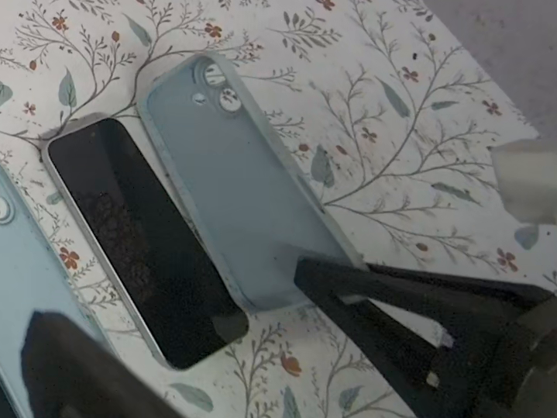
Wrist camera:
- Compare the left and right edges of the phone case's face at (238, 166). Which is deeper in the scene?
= Left
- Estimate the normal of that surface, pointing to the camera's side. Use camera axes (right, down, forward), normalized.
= x=-0.59, y=0.03, z=-0.80
